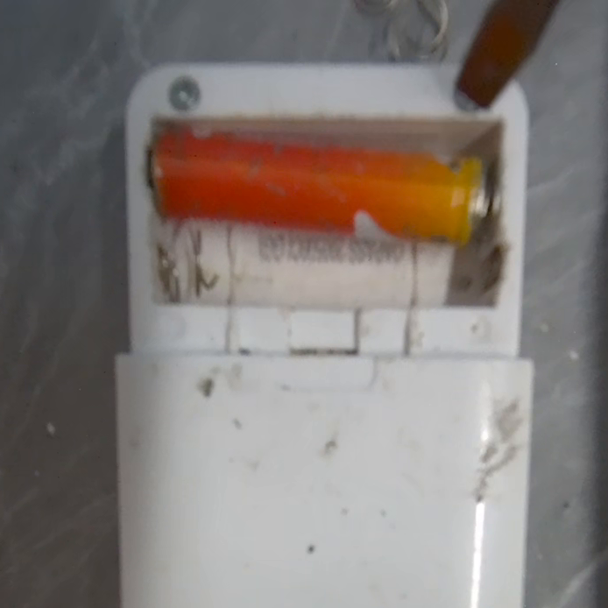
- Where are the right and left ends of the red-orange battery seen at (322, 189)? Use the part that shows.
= (492, 208) and (148, 169)
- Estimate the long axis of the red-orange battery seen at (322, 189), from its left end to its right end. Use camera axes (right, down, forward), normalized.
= (0.99, 0.10, -0.10)
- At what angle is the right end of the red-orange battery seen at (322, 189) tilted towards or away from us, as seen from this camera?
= 5 degrees towards.
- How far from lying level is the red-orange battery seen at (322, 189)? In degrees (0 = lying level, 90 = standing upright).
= 6 degrees.
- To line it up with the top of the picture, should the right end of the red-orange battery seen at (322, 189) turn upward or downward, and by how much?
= Turn it 7 degrees up.
